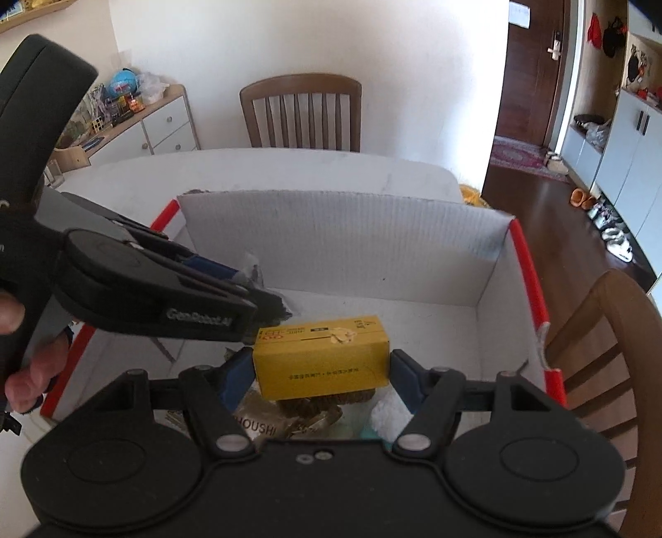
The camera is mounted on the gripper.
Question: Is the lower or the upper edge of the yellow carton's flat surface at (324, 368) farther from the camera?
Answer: The lower edge.

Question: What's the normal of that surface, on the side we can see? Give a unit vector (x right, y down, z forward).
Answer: (0.13, 0.19, -0.97)

